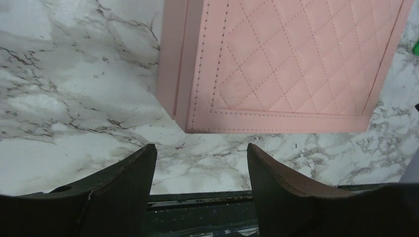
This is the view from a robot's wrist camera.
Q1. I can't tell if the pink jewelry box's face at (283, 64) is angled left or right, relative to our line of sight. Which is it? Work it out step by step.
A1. Normal (right, down, forward): x=0.40, y=0.30, z=-0.87
Result: Right.

